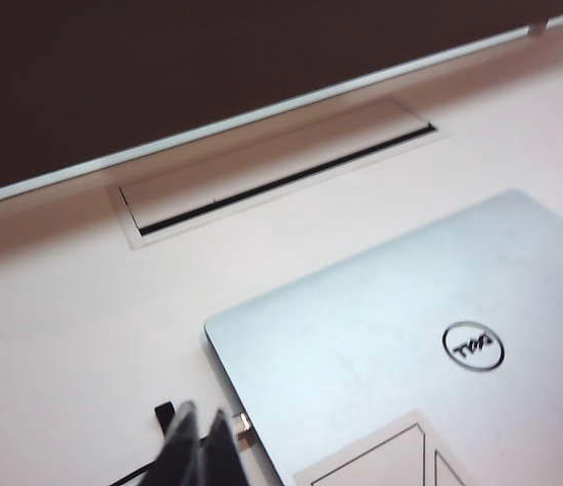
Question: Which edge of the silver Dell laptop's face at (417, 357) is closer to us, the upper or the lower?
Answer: Lower

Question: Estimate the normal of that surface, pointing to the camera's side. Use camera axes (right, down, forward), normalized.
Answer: [-0.03, -0.71, -0.70]

